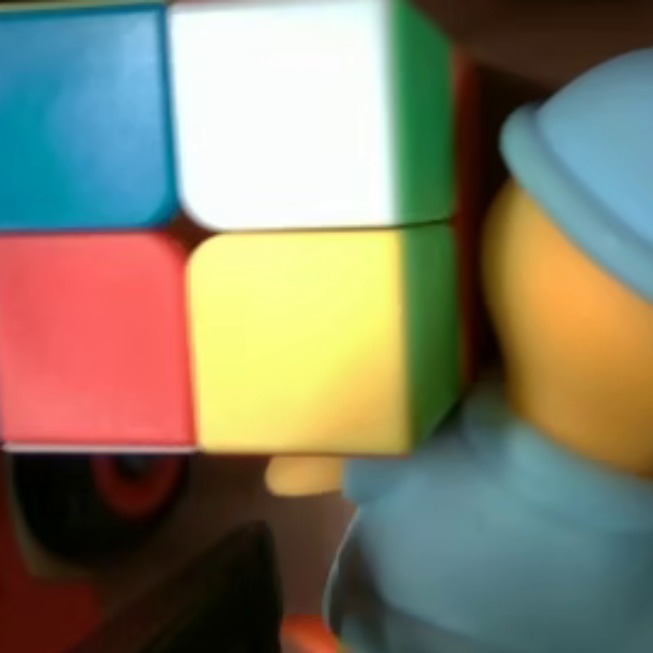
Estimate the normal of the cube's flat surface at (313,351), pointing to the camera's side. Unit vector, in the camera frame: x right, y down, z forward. [-0.33, 0.16, -0.93]
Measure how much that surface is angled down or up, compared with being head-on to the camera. Down by 12°
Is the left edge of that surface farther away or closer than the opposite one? Farther away
